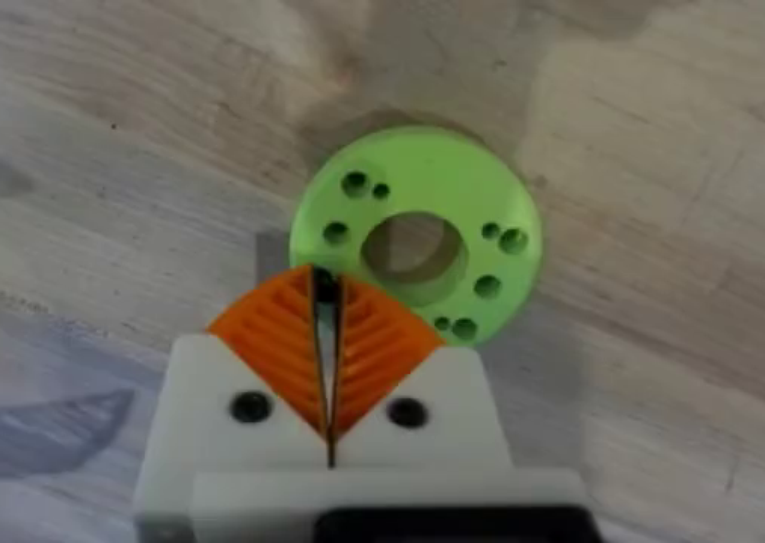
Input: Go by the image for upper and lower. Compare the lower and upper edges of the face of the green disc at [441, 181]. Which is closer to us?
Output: The upper edge
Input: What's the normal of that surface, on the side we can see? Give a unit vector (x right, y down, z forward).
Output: (0.02, 0.42, -0.91)
